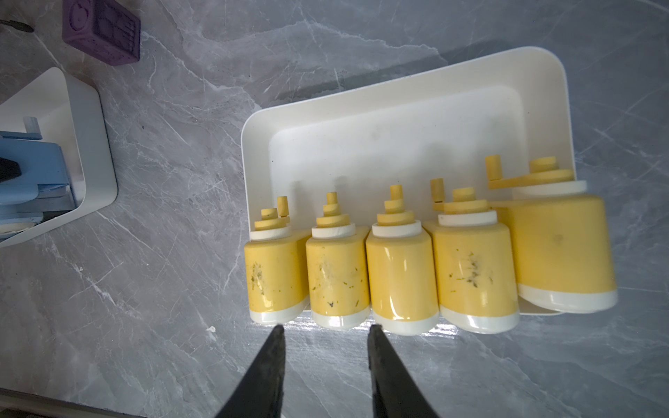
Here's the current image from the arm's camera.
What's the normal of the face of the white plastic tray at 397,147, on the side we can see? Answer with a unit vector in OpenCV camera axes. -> (-0.24, 0.02, -0.97)
